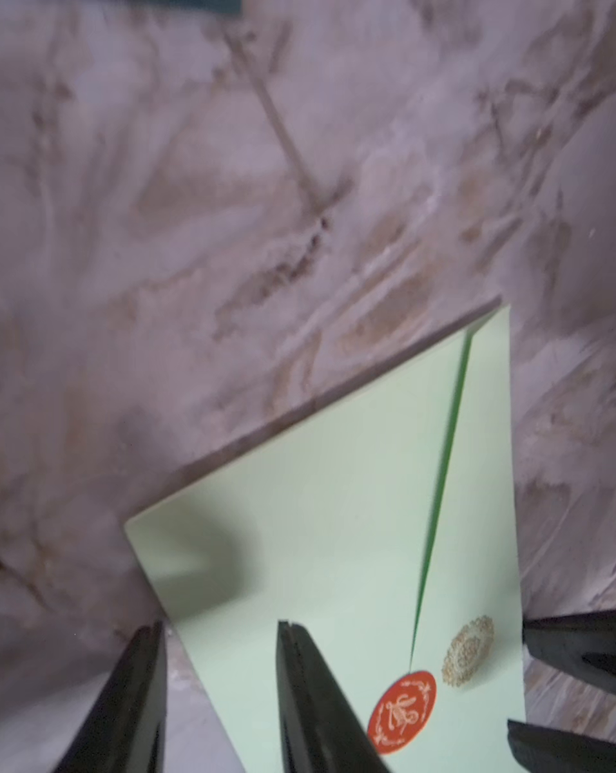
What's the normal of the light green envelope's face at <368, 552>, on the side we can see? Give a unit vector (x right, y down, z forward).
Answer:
x=0.55, y=0.23, z=-0.80
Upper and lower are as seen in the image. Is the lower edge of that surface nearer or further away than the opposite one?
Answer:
further away
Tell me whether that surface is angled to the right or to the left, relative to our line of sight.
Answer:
right
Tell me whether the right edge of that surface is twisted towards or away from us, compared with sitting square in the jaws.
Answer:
away
